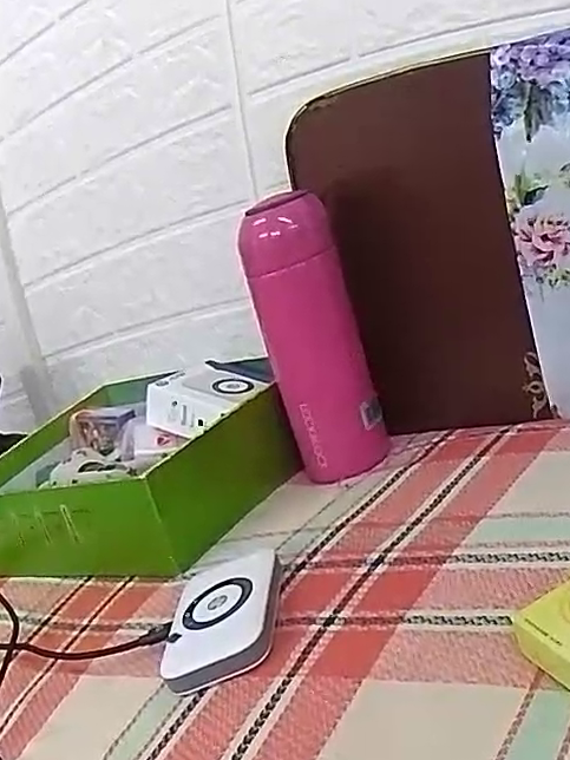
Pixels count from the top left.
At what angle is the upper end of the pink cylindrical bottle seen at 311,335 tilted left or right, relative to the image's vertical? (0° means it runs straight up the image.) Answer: 15° left
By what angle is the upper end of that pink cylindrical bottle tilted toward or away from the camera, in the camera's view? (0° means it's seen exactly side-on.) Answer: 13° toward
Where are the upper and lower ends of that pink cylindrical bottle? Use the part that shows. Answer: 277,195 and 352,475
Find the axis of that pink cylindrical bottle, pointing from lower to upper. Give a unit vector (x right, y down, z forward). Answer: (-0.32, -0.91, -0.25)
